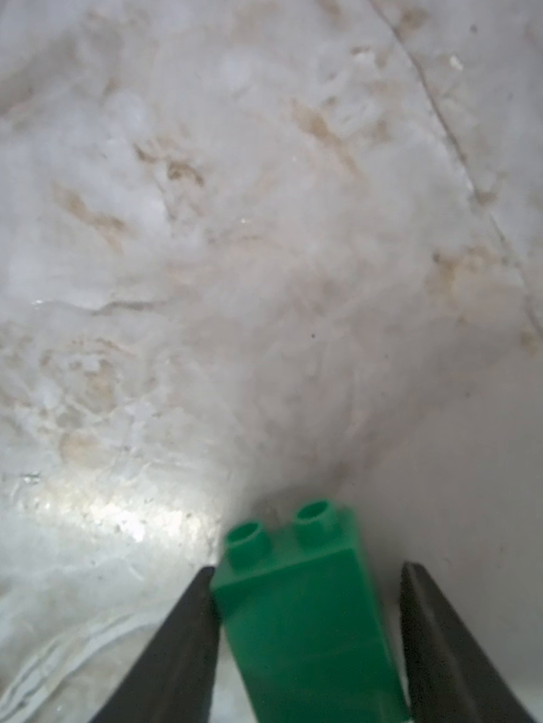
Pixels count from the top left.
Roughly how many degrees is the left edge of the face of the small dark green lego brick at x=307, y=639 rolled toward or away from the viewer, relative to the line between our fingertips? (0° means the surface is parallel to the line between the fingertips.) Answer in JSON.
{"direction": "away", "degrees": 4}
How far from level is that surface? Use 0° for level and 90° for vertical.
2 deg
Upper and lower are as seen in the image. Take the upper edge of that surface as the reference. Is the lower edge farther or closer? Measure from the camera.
Farther
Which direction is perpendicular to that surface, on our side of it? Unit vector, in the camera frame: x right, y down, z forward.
(-0.16, 0.15, -0.97)
